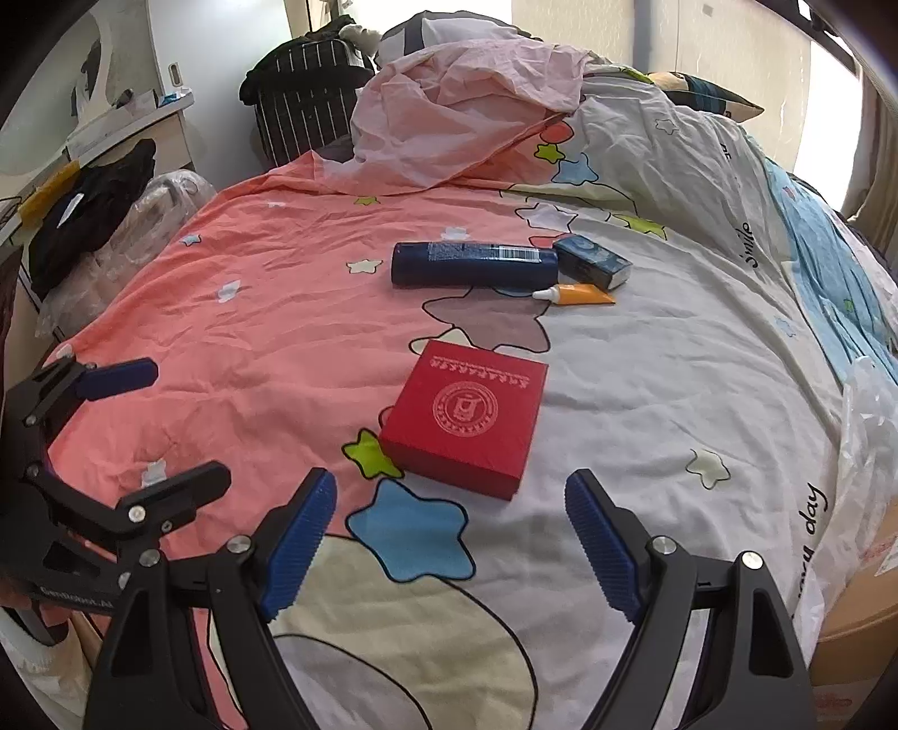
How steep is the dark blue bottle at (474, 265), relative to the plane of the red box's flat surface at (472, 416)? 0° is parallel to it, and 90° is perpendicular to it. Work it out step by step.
Ends: left (391, 263); right (557, 272)
Axis, right to left (right, down, forward): (-0.99, -0.07, 0.11)
Other normal: (-0.06, -0.64, -0.76)
Result: 1 deg

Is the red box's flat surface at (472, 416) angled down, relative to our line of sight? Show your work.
Normal (right, down, forward): (-0.06, -0.64, -0.76)
Result: no

